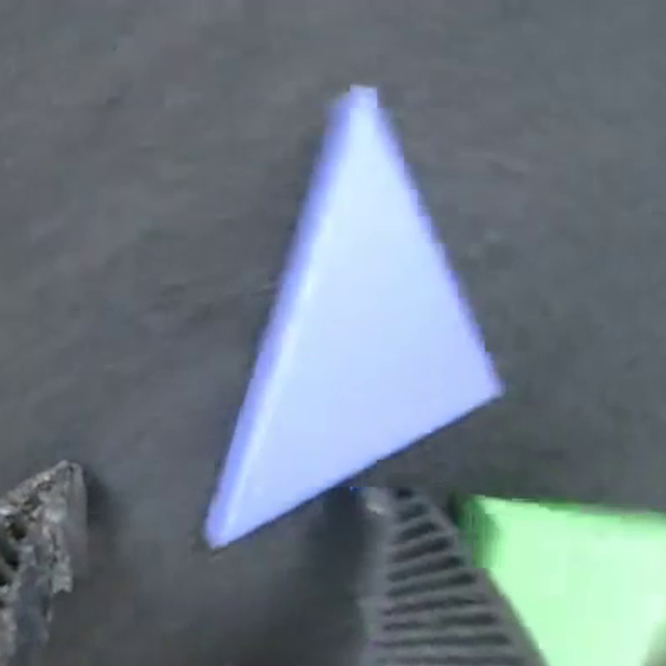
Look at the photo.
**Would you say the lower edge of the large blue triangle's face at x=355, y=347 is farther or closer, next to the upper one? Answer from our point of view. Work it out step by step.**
Normal (right, down, forward): x=0.40, y=0.12, z=-0.91
Result: Farther.

